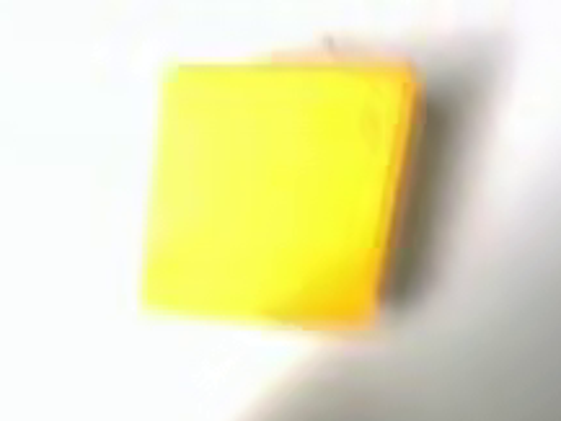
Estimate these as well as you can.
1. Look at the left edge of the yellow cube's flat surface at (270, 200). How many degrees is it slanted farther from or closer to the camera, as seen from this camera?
5 deg farther.
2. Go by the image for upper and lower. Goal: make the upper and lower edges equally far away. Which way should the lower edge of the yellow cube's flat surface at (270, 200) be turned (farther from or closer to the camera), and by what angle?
Turn it 2 deg farther from the camera.
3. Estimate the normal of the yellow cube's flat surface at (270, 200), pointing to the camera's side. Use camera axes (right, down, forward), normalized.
(-0.09, -0.02, -1.00)
